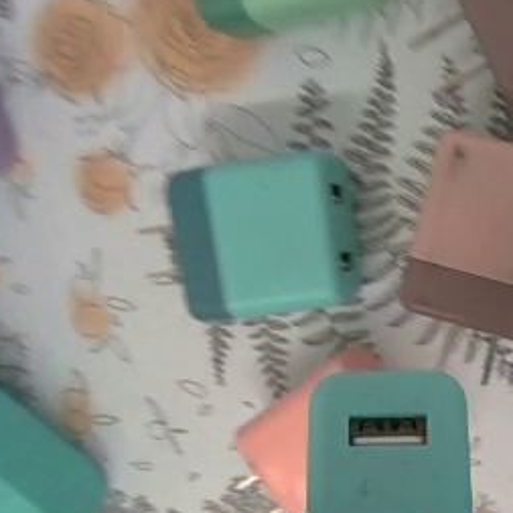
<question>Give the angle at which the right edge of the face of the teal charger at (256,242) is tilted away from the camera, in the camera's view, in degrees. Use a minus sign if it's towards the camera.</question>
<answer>-22</answer>
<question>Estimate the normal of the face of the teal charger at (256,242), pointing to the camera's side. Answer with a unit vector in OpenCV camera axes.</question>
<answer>[-0.38, 0.07, -0.92]</answer>
